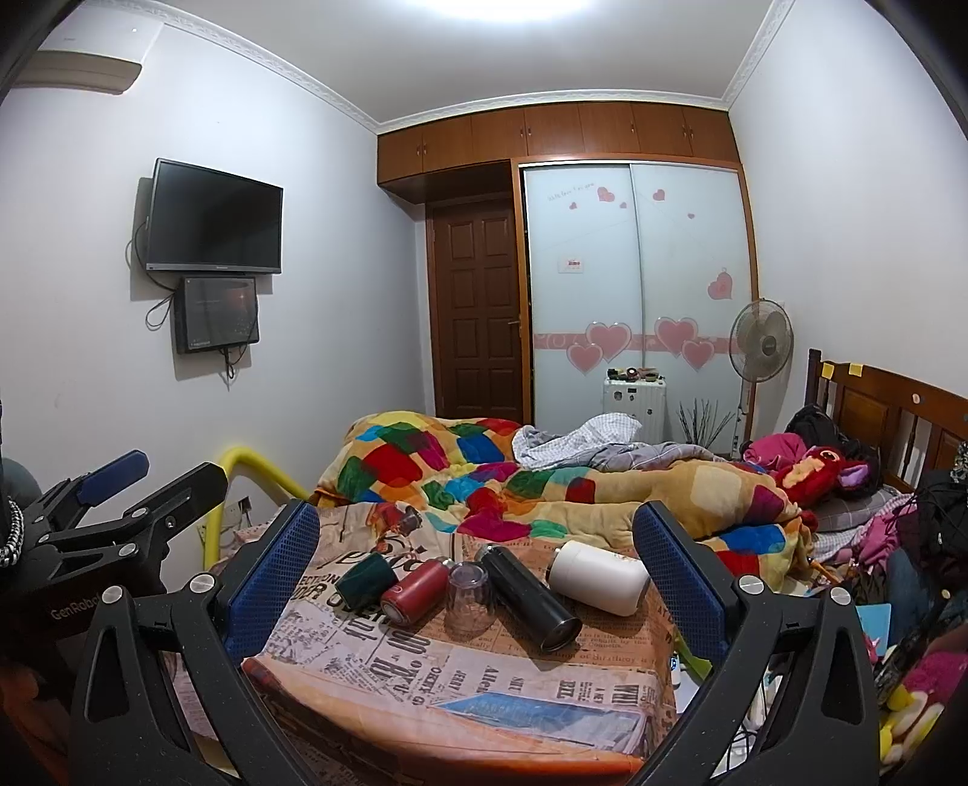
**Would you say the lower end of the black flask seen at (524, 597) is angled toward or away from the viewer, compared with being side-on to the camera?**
toward the viewer

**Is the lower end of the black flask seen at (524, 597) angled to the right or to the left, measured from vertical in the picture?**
to the right

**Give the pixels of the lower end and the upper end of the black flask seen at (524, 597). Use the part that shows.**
(566, 646) and (484, 546)

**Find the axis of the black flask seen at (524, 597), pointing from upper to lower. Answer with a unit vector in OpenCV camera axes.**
x=0.43, y=0.23, z=-0.88

